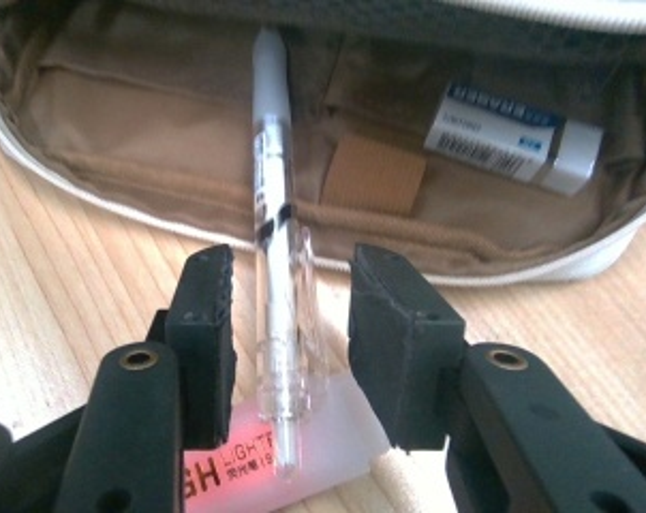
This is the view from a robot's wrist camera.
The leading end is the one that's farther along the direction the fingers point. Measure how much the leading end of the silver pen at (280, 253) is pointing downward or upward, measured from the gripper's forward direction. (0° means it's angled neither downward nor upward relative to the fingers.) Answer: up by 48 deg
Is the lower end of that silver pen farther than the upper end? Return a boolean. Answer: false
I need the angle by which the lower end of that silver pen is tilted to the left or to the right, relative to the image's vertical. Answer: right by 4 deg
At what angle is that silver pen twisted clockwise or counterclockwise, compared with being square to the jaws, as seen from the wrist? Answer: CCW by 3 deg
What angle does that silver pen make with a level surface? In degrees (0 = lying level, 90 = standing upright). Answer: 0 deg
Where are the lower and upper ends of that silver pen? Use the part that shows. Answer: (297, 477) and (263, 28)
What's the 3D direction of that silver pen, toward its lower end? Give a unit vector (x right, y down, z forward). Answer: x=0.10, y=0.91, z=-0.40
